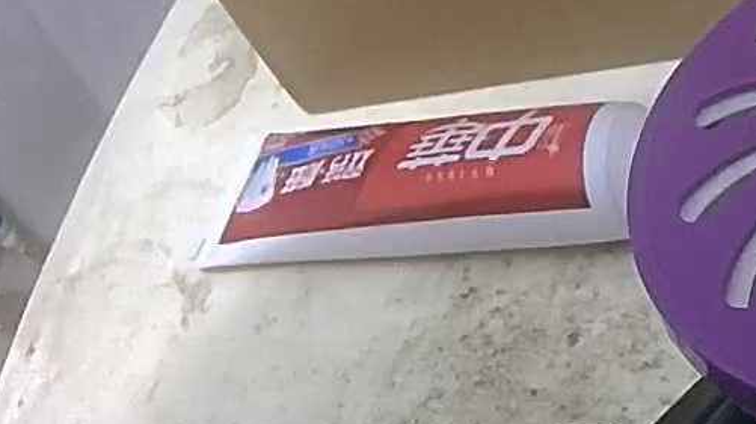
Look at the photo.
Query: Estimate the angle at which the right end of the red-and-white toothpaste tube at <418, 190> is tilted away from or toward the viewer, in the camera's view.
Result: toward the viewer by 44 degrees
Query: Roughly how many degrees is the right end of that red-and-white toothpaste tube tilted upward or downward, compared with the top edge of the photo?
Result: upward by 6 degrees
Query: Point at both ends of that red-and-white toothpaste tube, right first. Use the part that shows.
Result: <650, 166> and <190, 213>
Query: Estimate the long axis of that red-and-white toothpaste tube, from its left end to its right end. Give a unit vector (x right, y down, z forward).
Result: [0.72, -0.07, -0.69]
